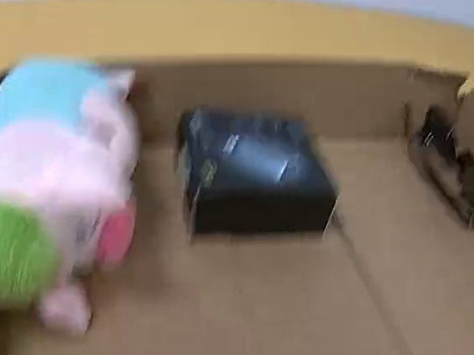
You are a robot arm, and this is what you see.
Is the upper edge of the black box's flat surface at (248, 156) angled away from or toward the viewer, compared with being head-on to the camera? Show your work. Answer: Normal (right, down, forward): (0.18, -0.78, -0.61)
Result: away
